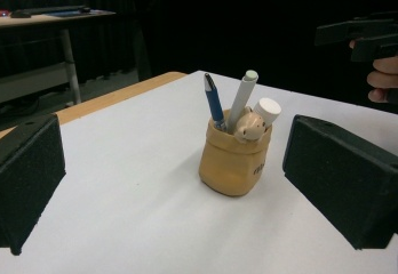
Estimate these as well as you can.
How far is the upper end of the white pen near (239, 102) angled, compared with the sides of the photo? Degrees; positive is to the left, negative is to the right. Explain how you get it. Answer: Ends: upper (253, 70); lower (226, 132)
Result: -23
